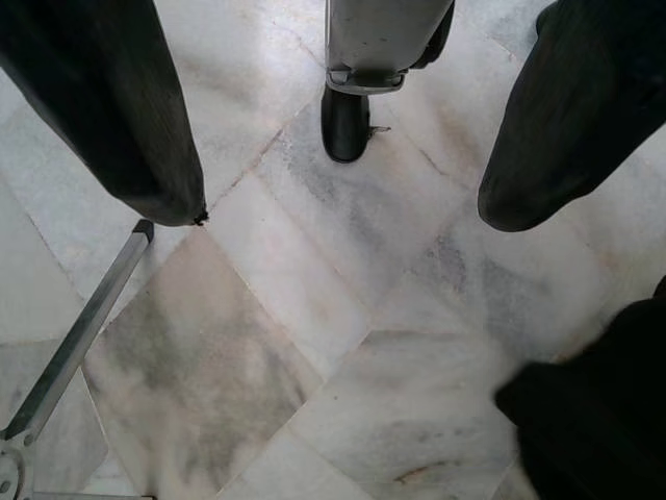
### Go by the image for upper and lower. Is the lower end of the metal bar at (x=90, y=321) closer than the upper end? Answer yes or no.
Yes.

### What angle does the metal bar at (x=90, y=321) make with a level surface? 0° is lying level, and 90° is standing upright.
59 degrees.

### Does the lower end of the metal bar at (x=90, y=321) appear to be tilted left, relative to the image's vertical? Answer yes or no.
Yes.

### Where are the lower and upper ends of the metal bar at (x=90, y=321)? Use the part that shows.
(x=16, y=441) and (x=149, y=221)

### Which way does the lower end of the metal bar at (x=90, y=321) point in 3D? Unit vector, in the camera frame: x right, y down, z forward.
[0.06, 0.56, -0.83]

